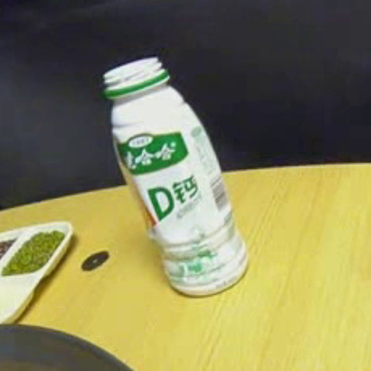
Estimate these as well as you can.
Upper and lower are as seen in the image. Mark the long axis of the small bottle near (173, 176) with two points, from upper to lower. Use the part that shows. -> (131, 62) and (218, 291)
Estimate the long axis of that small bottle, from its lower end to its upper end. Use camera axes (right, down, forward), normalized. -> [-0.30, -0.89, -0.36]
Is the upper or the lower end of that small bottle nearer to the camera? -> upper
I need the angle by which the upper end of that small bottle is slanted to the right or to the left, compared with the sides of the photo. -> left by 21 deg
